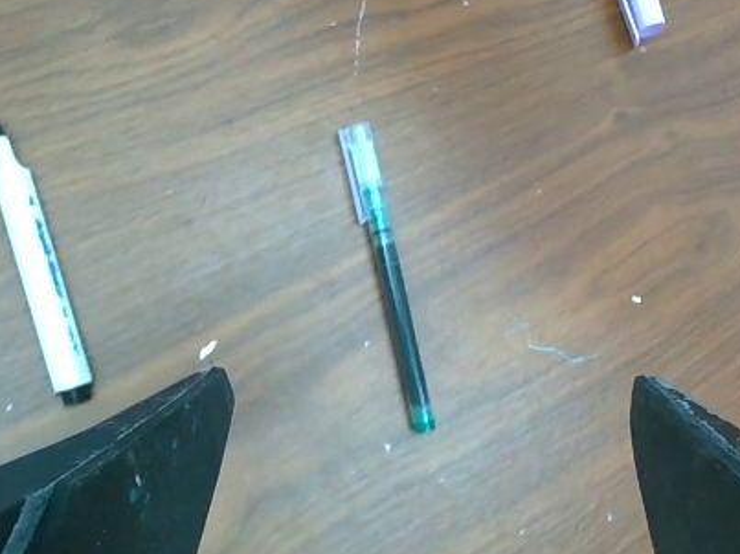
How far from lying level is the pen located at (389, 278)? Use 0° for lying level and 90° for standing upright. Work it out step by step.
Ends: lower (426, 432); upper (353, 124)
Axis, upper to lower (right, down, forward): [0.23, 0.97, -0.05]
Up: [0.25, -0.10, -0.96]
Result: 0°.
